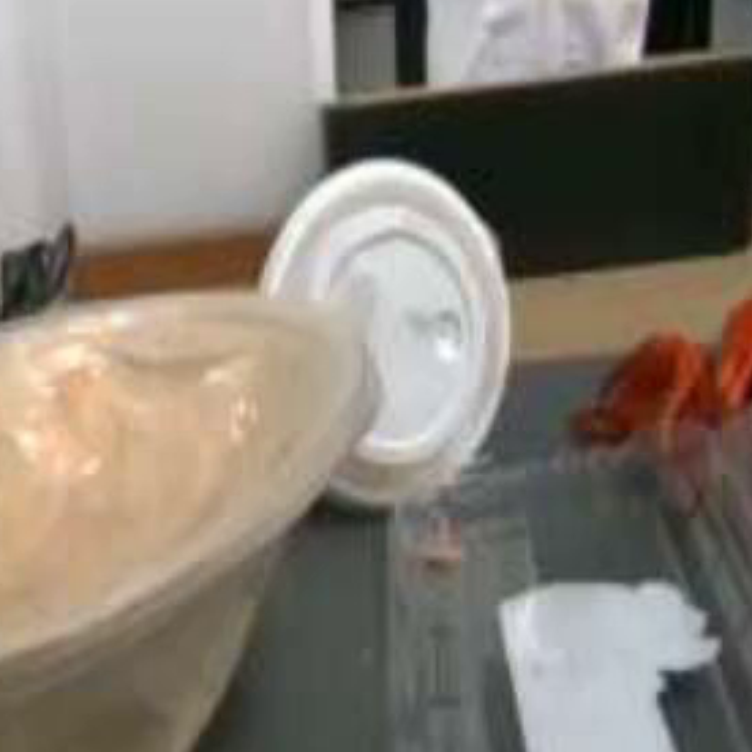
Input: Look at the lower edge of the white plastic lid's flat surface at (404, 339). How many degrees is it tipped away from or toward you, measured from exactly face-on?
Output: 5° toward
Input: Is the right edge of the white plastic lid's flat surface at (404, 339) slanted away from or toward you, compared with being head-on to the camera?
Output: away
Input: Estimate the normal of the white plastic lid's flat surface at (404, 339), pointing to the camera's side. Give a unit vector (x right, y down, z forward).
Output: x=0.24, y=-0.07, z=-0.97
